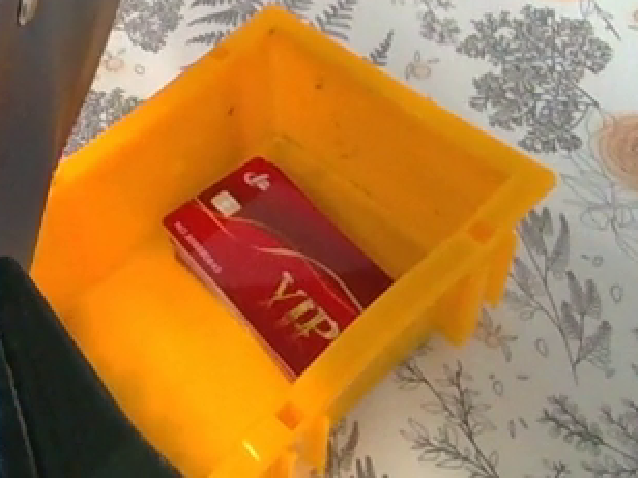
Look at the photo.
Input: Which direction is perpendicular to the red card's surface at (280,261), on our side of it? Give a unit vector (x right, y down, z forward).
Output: (0.06, -0.50, -0.86)
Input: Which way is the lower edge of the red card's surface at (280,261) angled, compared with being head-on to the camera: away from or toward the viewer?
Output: Toward the viewer.
